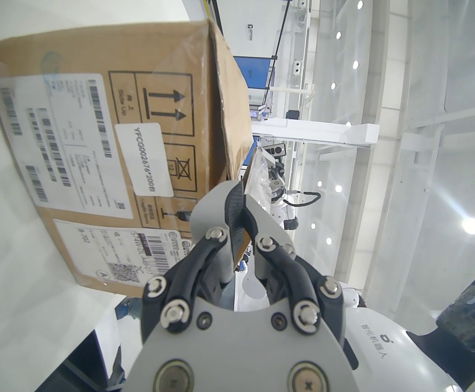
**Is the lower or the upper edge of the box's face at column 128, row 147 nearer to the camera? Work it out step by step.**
Normal (right, down, forward): (-0.06, 0.49, -0.87)
Result: The upper edge

